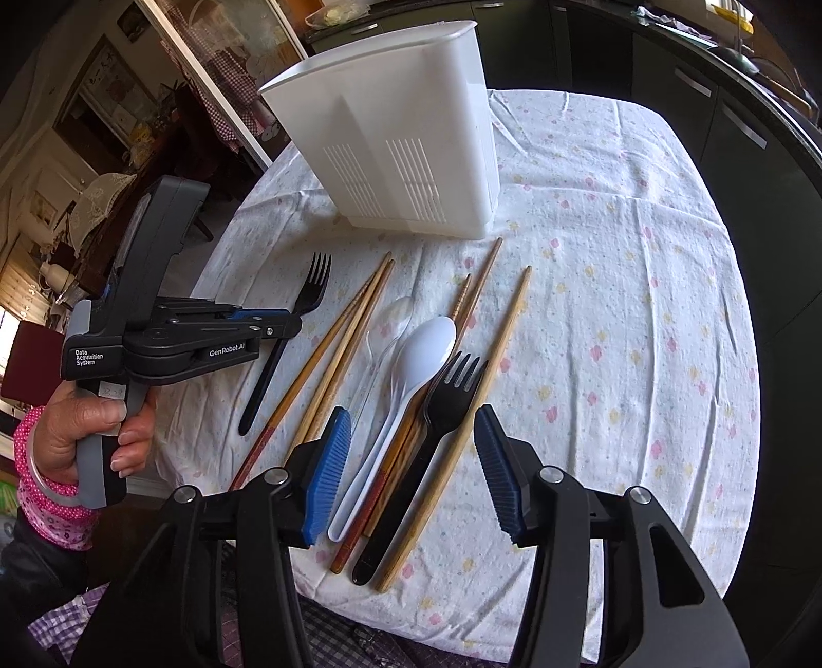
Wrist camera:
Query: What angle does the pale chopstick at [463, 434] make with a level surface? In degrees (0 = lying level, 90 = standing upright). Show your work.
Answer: Ends: upper [530, 266]; lower [378, 591]
Axis, lower to upper (right, down, forward): x=0.43, y=-0.86, z=0.26
Up: x=-0.29, y=-0.41, z=-0.87
Result: 0 deg.
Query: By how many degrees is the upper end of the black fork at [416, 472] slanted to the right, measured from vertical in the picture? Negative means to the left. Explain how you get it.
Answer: Ends: upper [470, 354]; lower [356, 584]
Result: 26
